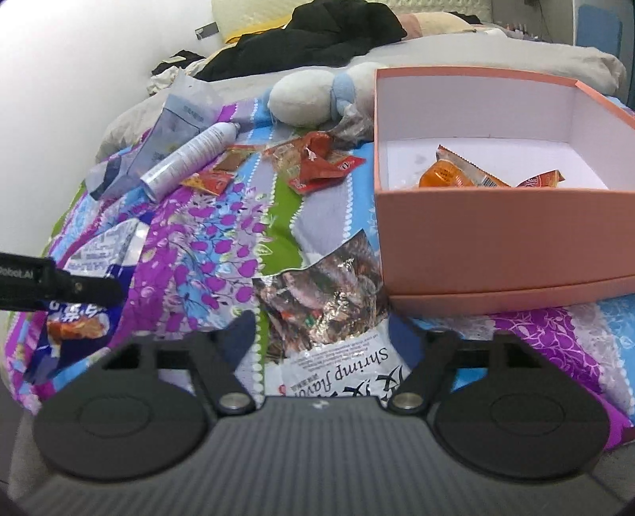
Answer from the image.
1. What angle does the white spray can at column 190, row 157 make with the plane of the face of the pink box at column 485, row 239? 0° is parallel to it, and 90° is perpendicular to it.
67°.
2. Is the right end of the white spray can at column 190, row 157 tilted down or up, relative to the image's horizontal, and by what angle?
Up by 36°.
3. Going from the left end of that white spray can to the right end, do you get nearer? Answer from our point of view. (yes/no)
No.
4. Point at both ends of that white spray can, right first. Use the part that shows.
column 238, row 124 and column 145, row 193
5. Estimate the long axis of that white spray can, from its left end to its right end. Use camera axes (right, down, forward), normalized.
(0.55, -0.69, 0.47)
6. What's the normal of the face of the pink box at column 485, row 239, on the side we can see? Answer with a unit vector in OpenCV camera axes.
(-0.18, 0.74, -0.64)
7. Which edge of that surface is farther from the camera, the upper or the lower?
Lower.
